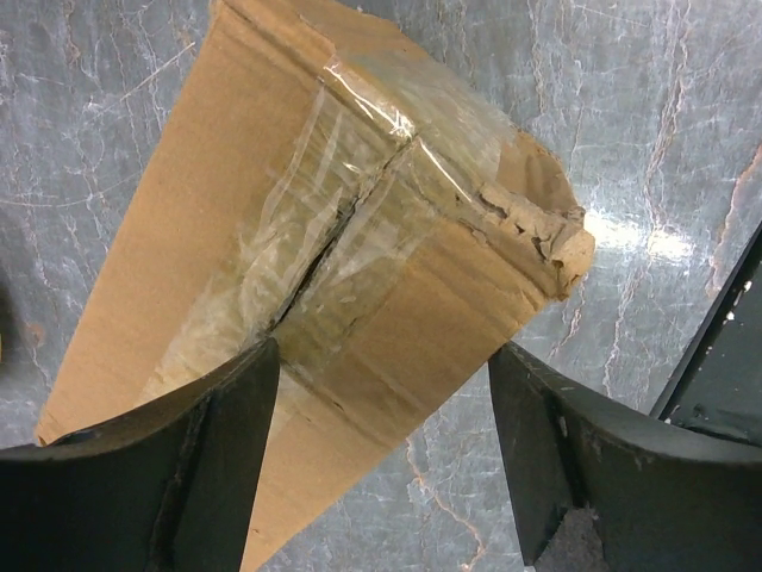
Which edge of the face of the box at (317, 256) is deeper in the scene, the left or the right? the left edge
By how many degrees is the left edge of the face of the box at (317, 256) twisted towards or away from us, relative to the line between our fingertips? 15° away from us
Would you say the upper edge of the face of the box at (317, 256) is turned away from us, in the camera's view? no
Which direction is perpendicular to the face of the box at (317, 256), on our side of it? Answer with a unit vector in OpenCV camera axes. x=-0.27, y=0.35, z=-0.90
